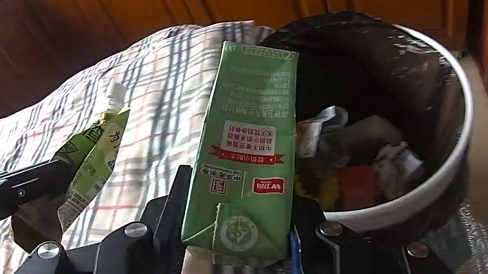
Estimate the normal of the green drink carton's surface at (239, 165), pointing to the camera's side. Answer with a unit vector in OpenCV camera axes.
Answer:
(0.06, -0.45, -0.89)
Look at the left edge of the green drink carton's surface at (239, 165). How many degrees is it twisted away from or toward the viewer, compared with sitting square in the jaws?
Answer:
Toward by 1°
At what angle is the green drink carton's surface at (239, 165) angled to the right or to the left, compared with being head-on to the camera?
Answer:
Right by 3°
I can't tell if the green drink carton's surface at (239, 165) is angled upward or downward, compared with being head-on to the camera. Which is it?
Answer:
Up
